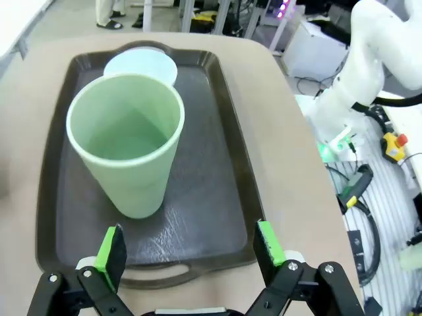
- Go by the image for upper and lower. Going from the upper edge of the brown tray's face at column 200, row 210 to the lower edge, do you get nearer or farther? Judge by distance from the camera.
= Nearer
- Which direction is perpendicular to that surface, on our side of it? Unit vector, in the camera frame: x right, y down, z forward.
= (0.20, -0.50, -0.84)
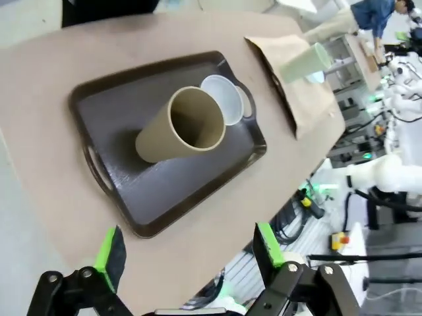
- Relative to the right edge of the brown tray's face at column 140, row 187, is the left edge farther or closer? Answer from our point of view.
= Closer
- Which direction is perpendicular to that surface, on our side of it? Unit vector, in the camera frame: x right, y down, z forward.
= (0.59, -0.19, -0.79)
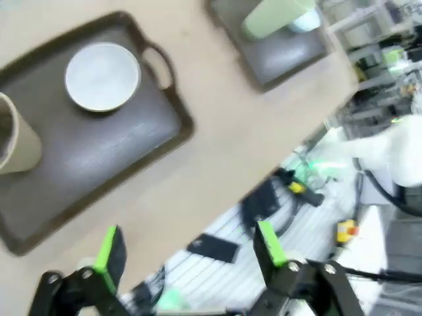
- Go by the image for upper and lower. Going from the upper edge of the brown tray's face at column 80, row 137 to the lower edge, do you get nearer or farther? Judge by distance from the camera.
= Nearer
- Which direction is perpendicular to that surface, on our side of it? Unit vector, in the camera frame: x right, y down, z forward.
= (0.46, -0.09, -0.88)
